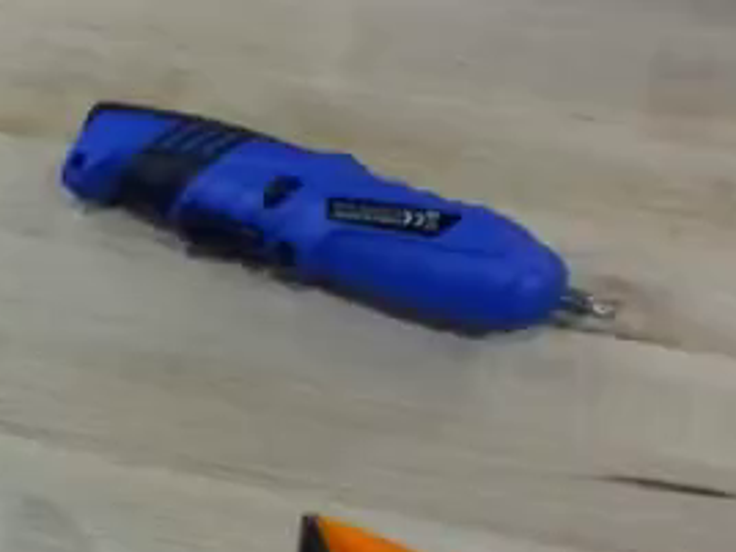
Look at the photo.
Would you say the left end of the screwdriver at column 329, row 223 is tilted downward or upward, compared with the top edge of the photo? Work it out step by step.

Ends: left column 73, row 134; right column 609, row 322
Result: Up

